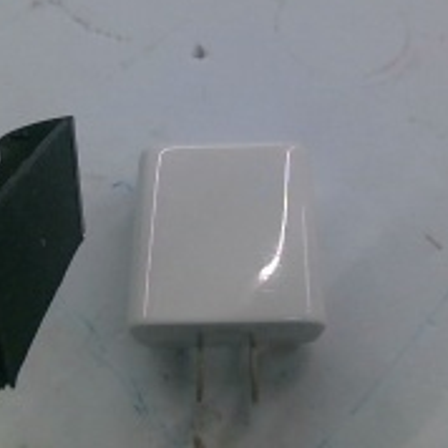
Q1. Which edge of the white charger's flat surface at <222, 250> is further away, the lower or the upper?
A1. the upper edge

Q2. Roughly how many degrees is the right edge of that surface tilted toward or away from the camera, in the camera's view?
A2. 0°

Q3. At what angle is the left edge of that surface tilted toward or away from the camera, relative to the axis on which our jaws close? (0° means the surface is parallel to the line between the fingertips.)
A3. 0°

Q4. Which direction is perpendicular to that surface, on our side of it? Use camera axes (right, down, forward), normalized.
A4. [0.00, -0.39, -0.92]

